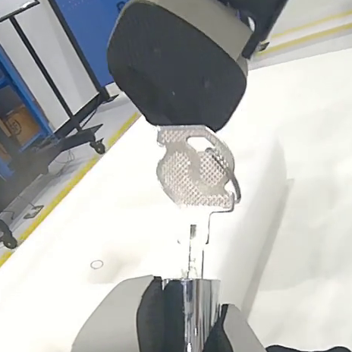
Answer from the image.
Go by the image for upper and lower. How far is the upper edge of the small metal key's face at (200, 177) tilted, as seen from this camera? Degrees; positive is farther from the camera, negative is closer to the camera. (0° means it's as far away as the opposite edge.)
5

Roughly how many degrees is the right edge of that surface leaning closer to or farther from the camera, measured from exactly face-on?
Closer to the camera by 6°

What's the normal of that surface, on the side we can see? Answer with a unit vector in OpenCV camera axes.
(-0.16, -0.09, -0.98)

